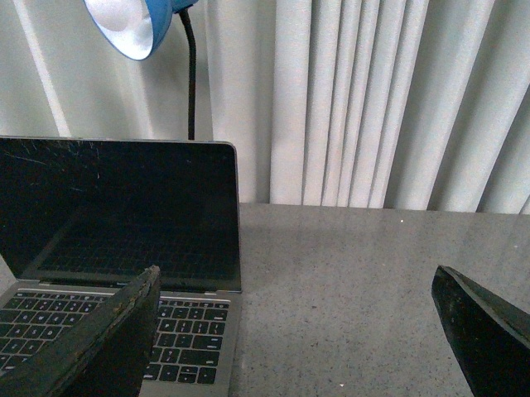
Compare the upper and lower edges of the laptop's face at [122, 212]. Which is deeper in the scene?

lower

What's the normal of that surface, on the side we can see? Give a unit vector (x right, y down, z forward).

(-0.05, 0.59, -0.81)

